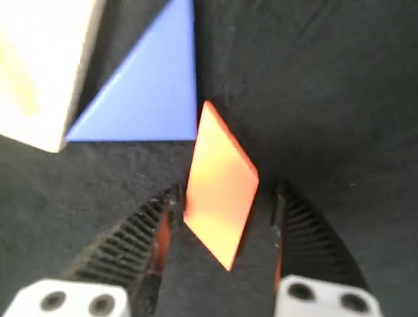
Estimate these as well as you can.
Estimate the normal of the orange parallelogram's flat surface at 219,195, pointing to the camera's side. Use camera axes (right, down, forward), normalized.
[-0.09, 0.46, -0.88]
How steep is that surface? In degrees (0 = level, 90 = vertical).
4°
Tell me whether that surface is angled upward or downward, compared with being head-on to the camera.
Down
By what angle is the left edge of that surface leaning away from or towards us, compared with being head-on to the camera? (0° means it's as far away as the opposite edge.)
Away by 4°
